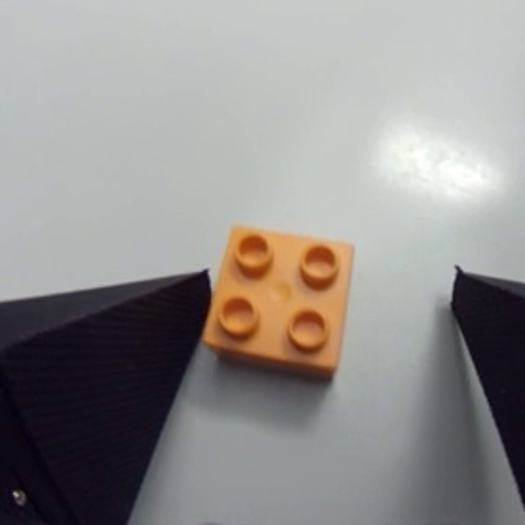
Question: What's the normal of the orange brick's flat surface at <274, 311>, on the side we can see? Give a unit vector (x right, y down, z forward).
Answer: x=-0.09, y=-0.33, z=-0.94

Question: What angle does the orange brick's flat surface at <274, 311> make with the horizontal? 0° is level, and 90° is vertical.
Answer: 3 deg

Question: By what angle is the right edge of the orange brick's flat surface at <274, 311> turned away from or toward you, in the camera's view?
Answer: toward by 4 deg

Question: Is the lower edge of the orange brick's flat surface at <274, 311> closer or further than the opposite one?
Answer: closer

